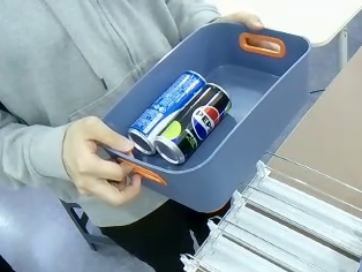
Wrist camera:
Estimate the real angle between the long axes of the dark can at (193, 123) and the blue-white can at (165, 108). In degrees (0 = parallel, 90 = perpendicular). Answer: 3°
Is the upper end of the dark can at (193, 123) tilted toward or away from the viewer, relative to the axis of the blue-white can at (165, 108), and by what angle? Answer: Away by 3°
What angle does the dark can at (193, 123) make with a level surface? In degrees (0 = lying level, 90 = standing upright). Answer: 2°
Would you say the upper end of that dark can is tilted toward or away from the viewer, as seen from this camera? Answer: Away
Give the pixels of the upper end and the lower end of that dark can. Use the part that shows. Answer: (225, 91) and (163, 157)
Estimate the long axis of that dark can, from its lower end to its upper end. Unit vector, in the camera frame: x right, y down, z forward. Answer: (0.61, -0.67, 0.43)
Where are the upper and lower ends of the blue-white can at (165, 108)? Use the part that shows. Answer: (200, 74) and (131, 143)
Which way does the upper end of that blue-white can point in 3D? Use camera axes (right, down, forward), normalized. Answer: (0.62, -0.68, 0.39)
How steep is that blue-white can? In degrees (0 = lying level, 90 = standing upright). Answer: 0°
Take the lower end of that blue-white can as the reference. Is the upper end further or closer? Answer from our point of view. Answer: Further
